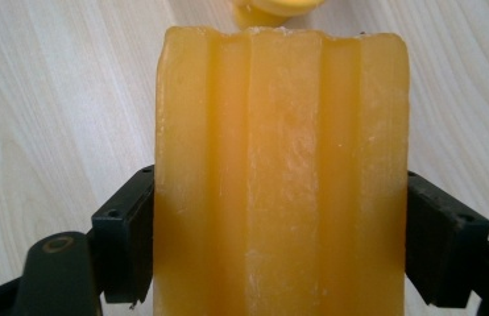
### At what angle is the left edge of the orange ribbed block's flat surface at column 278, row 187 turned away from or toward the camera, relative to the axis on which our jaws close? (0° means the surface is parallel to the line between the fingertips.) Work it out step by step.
Normal (right, down, forward): (-0.02, 0.01, -1.00)
Line between the fingertips: (1.00, 0.01, 0.01)
Result: Away by 1 deg

